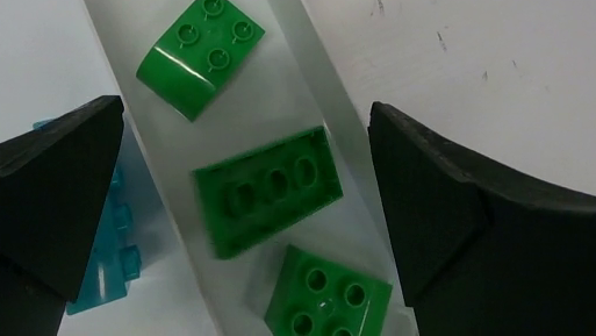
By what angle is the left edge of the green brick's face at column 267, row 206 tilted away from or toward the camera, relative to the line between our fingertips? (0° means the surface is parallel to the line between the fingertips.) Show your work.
Normal (right, down, forward): (0.36, -0.10, -0.93)
Line between the fingertips: (1.00, 0.00, 0.07)
Result: 17 deg toward the camera
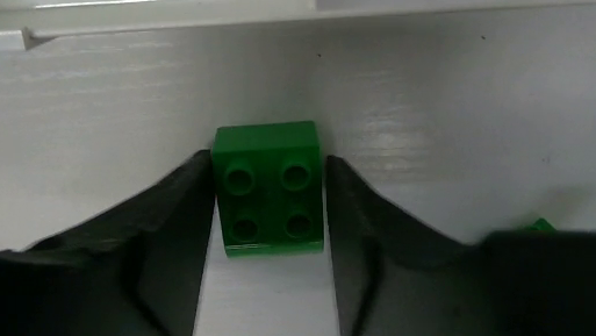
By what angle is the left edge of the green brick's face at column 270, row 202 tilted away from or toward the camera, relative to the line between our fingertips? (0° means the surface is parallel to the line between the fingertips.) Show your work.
Normal (right, down, forward): (0.06, 0.43, -0.90)
Line between the fingertips: (1.00, 0.01, 0.02)
Result: 2 deg toward the camera
